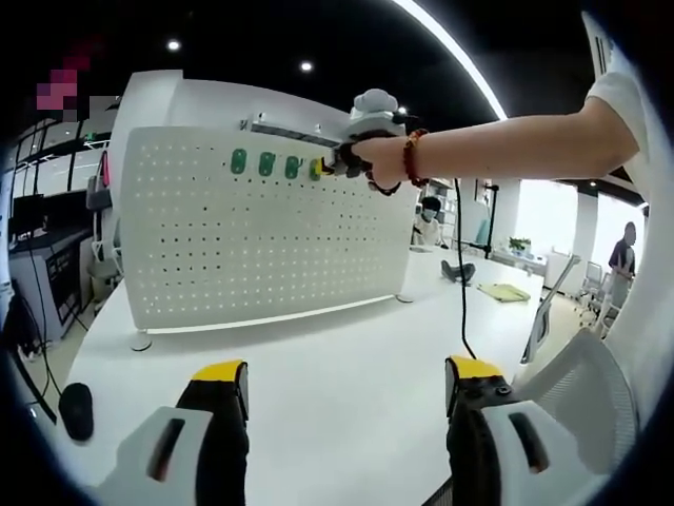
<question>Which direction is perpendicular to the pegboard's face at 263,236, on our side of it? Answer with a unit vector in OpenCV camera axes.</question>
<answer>x=0.56, y=0.24, z=-0.79</answer>
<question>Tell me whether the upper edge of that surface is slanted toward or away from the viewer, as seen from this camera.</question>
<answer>Toward.</answer>
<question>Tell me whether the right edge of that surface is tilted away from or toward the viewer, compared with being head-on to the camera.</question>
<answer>Away.</answer>
